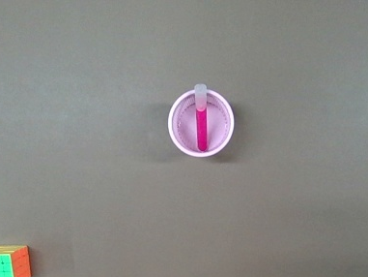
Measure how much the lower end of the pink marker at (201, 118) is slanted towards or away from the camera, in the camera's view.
49 degrees away
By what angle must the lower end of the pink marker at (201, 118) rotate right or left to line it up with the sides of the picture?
turn it 2 degrees left
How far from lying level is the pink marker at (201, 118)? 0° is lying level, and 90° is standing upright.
53 degrees
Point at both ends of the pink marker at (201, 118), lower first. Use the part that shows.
(202, 151) and (200, 84)
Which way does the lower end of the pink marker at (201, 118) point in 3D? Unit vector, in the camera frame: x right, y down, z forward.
x=0.07, y=0.62, z=0.78
